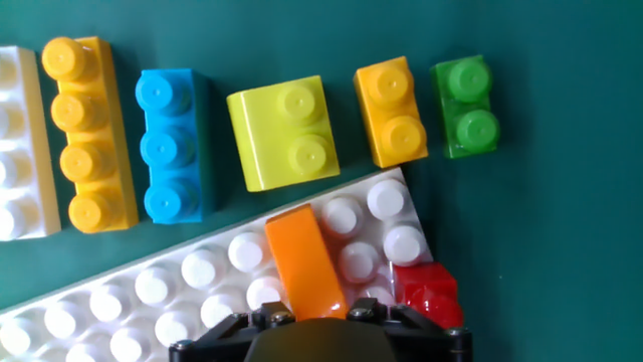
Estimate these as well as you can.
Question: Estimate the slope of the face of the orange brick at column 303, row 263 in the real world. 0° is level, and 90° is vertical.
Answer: 9 degrees.

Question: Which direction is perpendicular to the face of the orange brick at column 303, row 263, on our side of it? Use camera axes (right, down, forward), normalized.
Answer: [-0.07, -0.04, -1.00]

